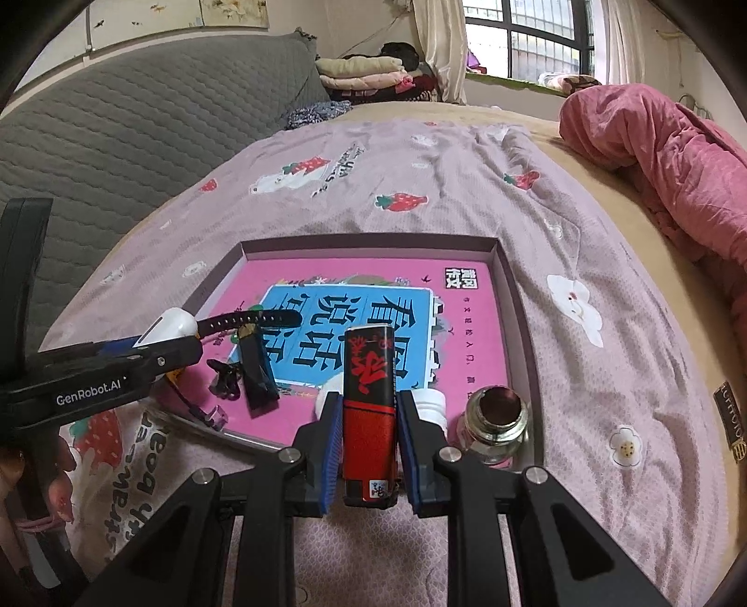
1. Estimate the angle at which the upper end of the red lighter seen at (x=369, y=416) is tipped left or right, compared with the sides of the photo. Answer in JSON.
{"direction": "none", "degrees": 0}
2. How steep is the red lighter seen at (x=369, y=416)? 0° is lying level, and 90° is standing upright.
16 deg
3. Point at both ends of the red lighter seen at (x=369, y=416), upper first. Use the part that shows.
(x=369, y=324) and (x=370, y=508)
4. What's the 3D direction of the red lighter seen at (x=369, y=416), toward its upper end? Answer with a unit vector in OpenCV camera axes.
x=0.00, y=-0.89, z=0.46
